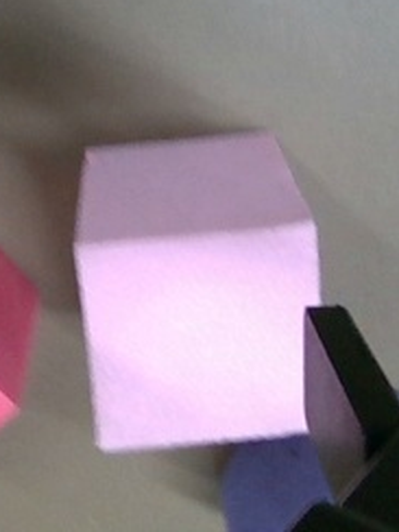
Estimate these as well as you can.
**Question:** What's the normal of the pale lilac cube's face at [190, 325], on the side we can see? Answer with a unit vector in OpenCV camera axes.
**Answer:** (0.07, 0.47, -0.88)

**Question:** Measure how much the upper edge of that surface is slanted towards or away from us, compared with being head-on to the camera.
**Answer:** 32° towards us

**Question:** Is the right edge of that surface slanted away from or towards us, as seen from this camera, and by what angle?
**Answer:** 4° away from us

